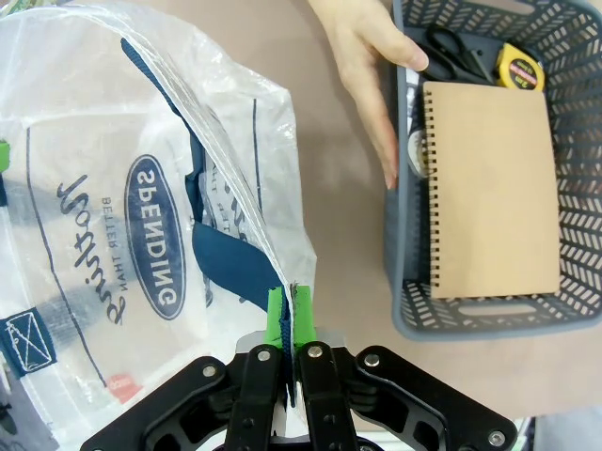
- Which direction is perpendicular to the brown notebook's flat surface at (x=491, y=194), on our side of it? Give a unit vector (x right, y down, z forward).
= (-0.13, 0.08, -0.99)
